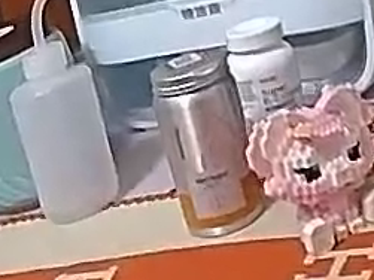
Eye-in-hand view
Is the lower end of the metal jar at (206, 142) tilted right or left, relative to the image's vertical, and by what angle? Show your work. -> Ends: lower (227, 232); upper (186, 52)
Result: right by 13°
